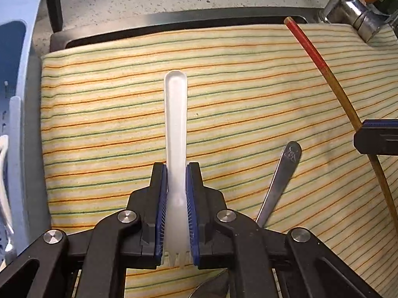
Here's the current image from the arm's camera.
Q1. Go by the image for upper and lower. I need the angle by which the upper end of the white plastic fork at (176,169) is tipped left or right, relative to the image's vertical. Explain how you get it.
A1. Ends: upper (175,70); lower (177,267)
Result: 1° left.

